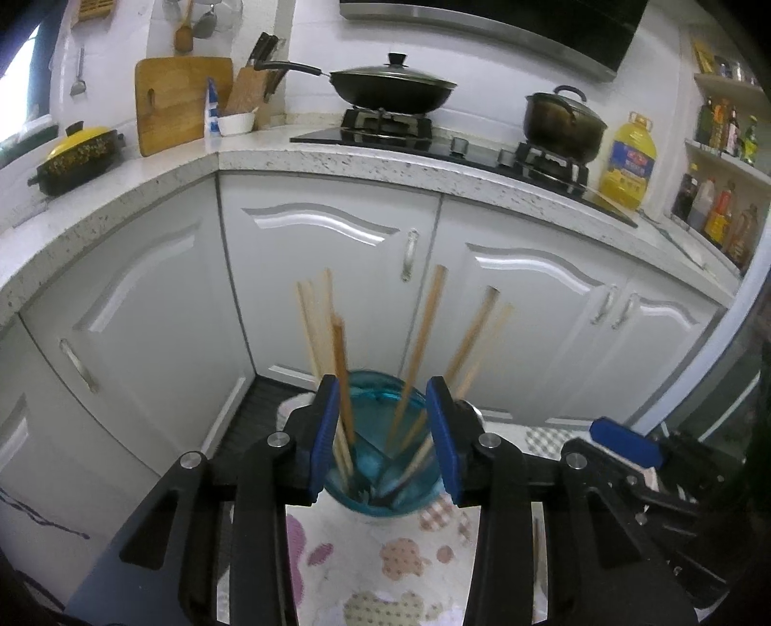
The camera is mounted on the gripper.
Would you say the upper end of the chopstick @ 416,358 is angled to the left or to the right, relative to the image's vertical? Right
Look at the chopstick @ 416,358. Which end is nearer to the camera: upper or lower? Upper
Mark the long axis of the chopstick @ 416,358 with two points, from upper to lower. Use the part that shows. 443,265 and 387,449
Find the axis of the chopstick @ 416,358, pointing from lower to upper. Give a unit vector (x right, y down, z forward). (0.23, -0.94, -0.27)
